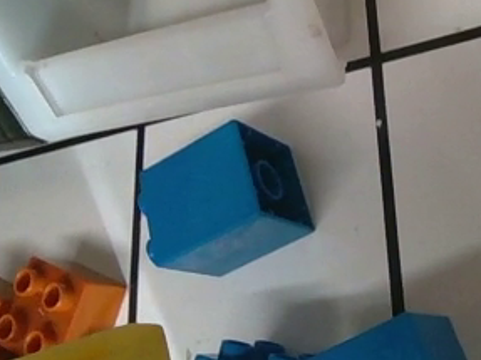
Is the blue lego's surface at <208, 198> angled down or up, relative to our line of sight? up
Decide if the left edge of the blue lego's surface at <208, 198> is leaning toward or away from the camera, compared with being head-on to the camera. away
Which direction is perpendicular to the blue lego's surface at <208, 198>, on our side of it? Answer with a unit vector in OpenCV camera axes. [-0.57, -0.21, -0.80]
